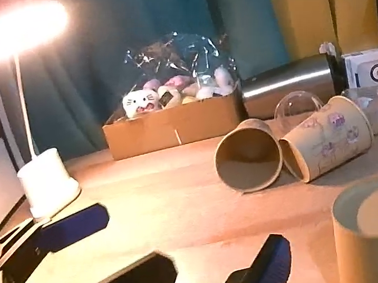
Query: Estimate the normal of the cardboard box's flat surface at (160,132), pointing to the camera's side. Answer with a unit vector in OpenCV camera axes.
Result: (-0.18, 0.49, -0.86)
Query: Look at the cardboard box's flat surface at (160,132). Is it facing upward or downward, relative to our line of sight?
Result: Down.
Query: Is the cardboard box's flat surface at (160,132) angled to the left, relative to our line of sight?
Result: Yes.
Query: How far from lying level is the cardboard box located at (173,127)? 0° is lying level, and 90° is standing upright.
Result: 3 degrees.
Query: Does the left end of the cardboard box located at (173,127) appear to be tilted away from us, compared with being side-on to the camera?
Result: Yes.
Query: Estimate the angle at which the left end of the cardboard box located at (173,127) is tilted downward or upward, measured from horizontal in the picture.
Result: 14 degrees down.
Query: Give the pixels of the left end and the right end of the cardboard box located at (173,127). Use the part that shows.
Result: (106,145) and (242,111)
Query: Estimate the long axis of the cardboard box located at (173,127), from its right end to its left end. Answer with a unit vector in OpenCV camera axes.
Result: (-0.93, 0.20, 0.30)
